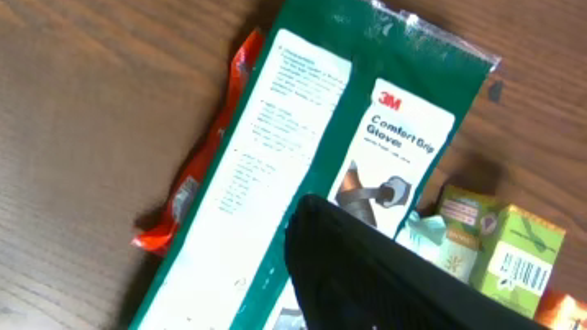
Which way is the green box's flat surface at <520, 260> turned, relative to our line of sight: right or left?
Right

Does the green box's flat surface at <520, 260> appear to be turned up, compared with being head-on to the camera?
No

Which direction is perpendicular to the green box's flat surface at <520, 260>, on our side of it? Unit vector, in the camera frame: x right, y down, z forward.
[0.43, 0.14, -0.89]

